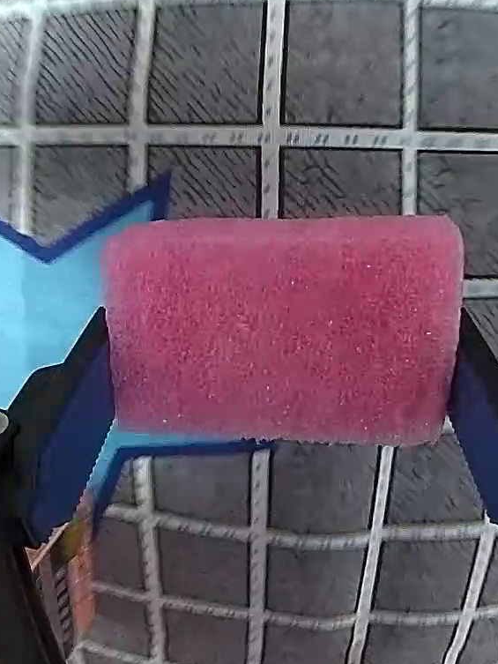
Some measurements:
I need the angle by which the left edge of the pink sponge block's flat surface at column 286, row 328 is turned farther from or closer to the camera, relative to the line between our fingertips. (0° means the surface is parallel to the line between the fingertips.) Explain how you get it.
Normal (right, down, forward): x=-0.13, y=0.29, z=-0.95
Line between the fingertips: x=1.00, y=0.01, z=-0.05
Result: 5° farther from the camera
